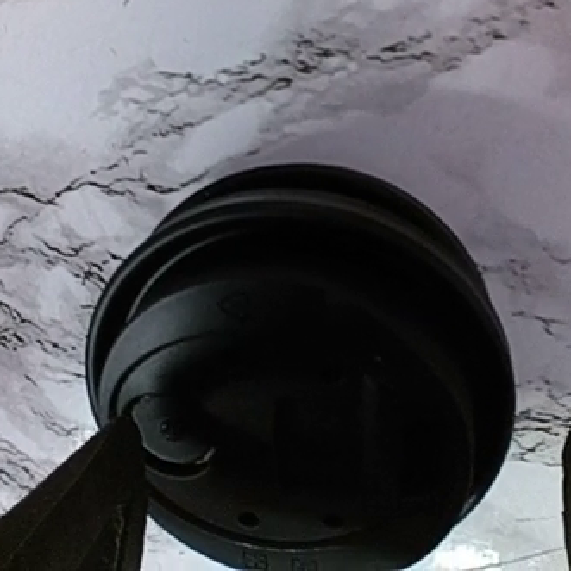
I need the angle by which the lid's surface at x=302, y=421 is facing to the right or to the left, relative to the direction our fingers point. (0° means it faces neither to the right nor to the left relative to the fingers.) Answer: 4 degrees to the left
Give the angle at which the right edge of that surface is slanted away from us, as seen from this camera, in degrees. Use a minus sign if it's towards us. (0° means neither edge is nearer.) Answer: -9
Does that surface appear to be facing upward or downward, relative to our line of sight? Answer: downward
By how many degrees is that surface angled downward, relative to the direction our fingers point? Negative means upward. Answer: -20
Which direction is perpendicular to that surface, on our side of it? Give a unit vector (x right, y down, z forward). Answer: [-0.16, 0.31, -0.94]
